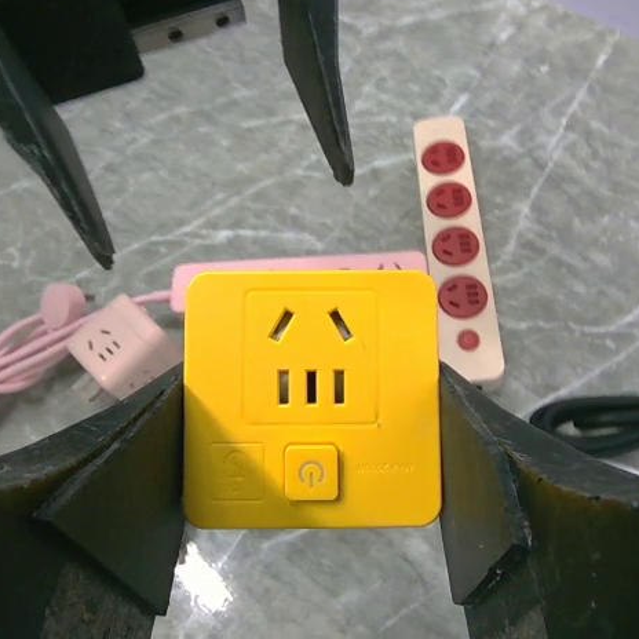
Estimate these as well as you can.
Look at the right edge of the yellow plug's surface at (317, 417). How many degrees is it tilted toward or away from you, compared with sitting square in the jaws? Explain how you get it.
Normal (right, down, forward): x=-0.01, y=-0.10, z=-1.00
Line between the fingertips: x=1.00, y=0.00, z=-0.04
Result: 1° away
